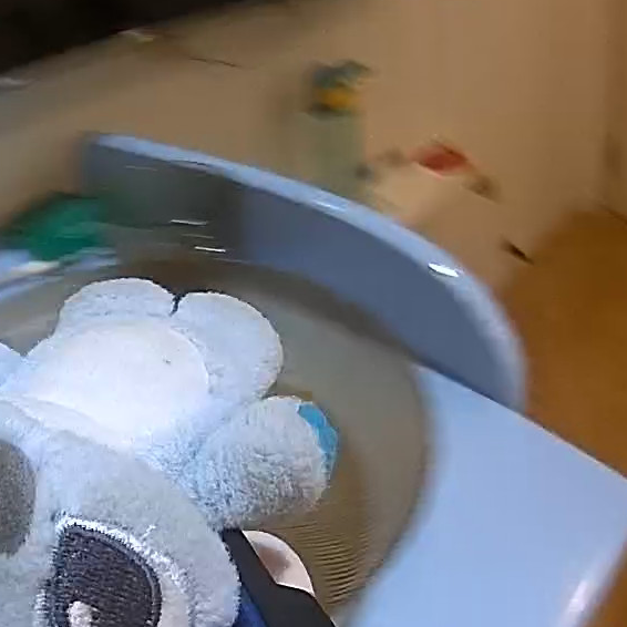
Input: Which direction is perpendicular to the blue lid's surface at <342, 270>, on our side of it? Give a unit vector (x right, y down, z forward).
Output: (-0.58, 0.37, -0.73)
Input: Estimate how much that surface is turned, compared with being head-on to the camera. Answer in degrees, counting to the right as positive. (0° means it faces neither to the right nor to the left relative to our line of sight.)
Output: -35
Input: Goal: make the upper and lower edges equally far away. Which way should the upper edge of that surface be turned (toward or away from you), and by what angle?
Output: turn it away from me by 23 degrees
